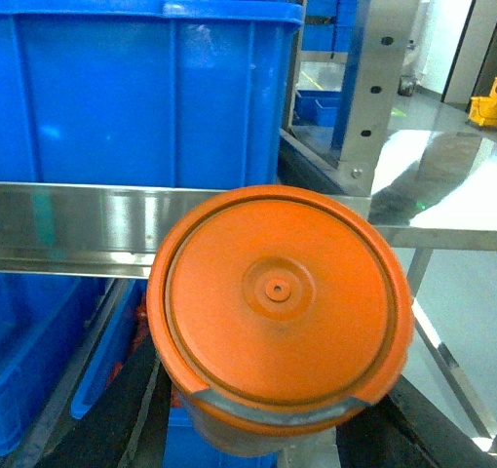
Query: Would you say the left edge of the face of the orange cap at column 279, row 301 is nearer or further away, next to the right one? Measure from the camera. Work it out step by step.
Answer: Normal (right, down, forward): x=0.09, y=-0.23, z=-0.97
Result: Nearer.
